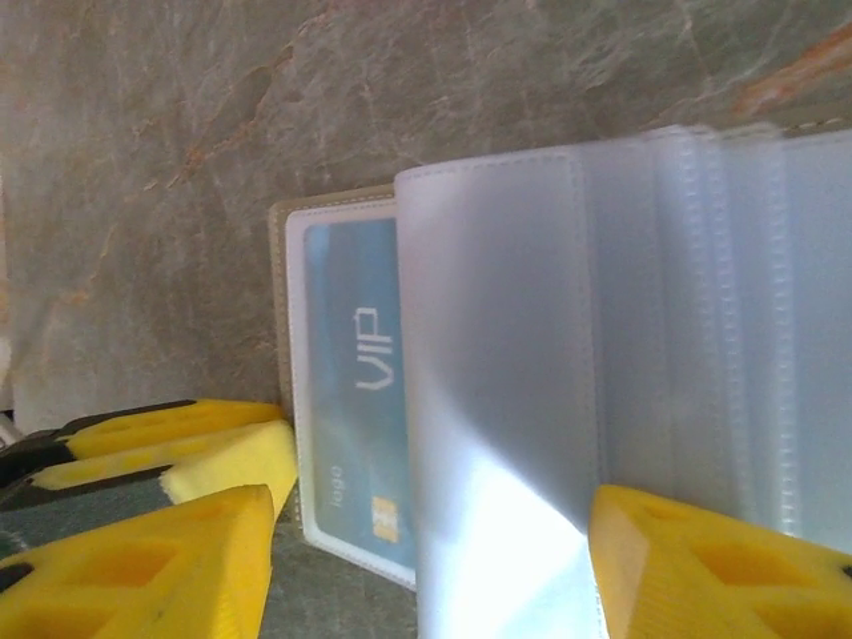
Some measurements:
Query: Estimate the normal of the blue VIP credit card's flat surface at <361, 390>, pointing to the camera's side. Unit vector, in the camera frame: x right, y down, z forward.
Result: (-0.66, 0.12, -0.74)
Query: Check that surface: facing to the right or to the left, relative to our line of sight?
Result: left
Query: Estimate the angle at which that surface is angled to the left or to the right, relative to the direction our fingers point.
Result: 42 deg left
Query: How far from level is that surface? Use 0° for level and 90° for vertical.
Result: 3 deg
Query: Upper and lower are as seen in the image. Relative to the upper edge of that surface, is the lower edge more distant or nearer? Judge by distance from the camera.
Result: more distant
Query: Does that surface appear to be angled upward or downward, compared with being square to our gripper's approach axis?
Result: up
